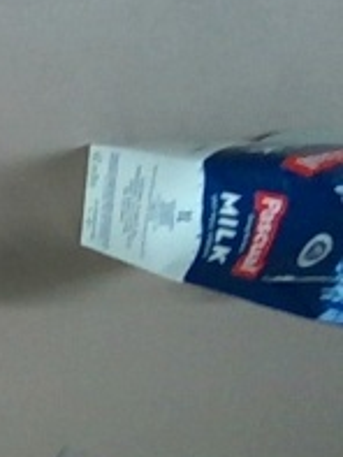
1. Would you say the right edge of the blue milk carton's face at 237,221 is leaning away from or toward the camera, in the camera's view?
Toward
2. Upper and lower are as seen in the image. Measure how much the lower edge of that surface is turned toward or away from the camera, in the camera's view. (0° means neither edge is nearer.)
8° toward
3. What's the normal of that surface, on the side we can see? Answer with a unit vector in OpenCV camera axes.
x=-0.75, y=-0.10, z=-0.66
